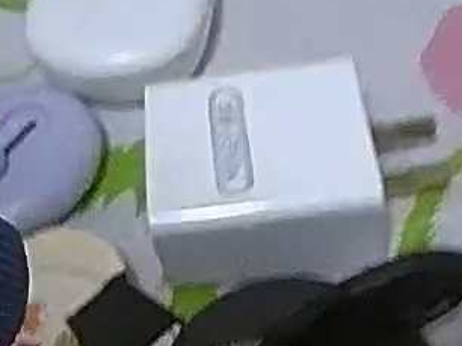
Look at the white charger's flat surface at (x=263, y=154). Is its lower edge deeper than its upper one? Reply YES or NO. NO
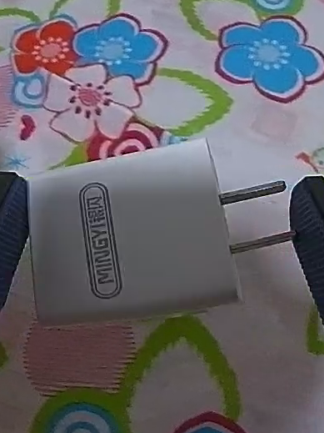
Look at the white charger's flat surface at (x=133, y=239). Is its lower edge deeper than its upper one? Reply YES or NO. NO
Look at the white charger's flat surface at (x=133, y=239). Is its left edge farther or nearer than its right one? Farther
